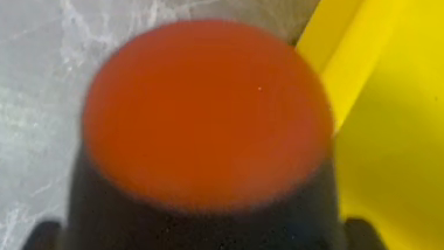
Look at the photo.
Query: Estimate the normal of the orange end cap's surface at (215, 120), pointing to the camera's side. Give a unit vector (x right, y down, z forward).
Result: [0.04, -0.54, -0.84]
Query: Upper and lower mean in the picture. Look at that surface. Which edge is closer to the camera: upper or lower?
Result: the lower edge
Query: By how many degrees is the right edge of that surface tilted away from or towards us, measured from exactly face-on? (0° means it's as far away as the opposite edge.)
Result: away from us by 2°
